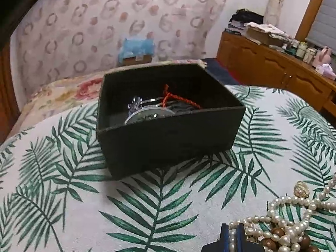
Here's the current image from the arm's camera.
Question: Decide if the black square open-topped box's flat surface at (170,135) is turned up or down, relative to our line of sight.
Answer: down

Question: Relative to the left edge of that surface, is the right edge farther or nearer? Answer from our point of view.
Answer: farther

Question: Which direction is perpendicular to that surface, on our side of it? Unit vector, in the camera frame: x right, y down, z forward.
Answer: x=0.28, y=0.59, z=-0.75

